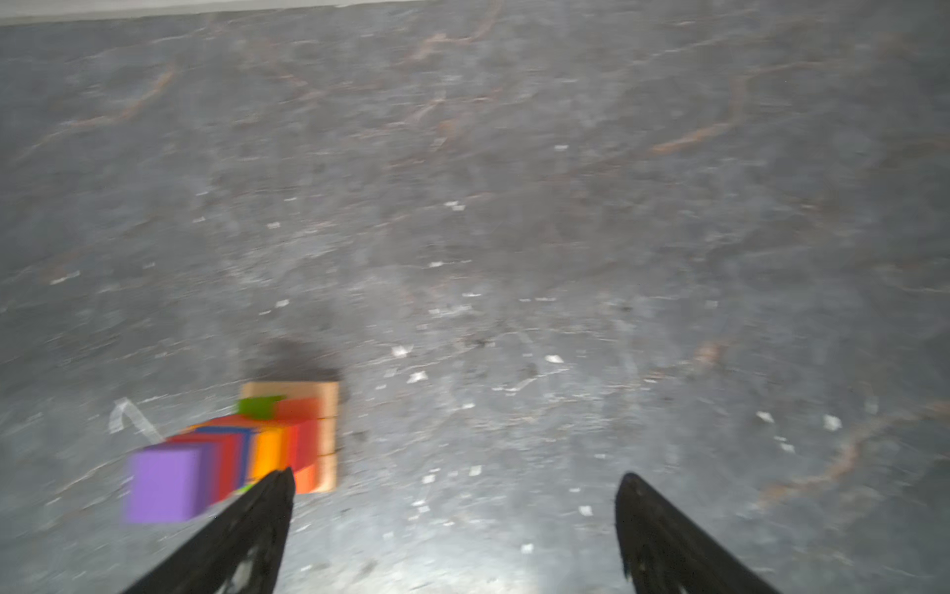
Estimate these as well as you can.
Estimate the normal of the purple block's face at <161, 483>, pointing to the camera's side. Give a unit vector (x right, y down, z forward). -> [0.00, -0.15, -0.99]
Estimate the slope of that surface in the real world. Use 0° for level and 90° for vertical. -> 2 degrees
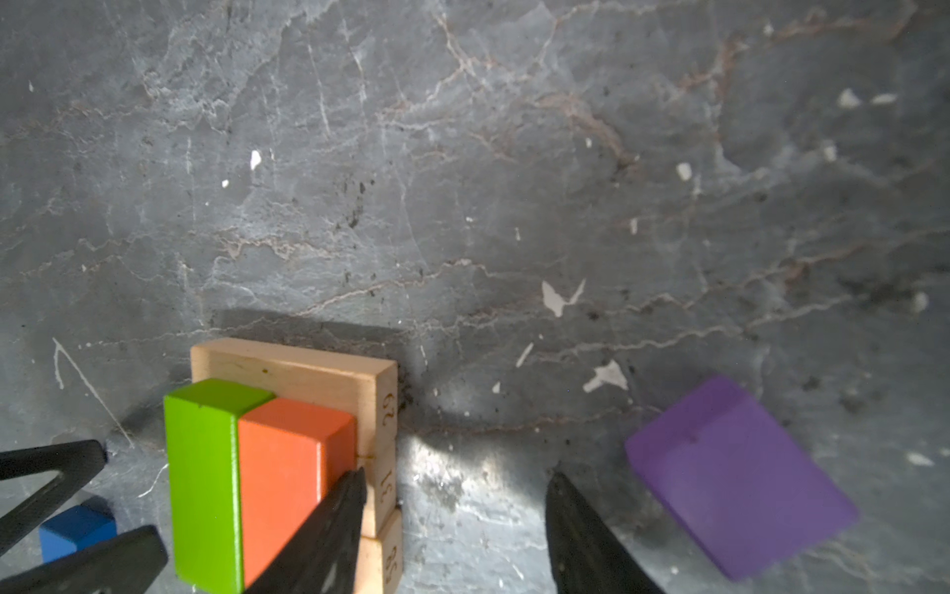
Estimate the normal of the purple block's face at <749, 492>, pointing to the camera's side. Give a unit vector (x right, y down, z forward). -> [-0.24, 0.11, -0.97]
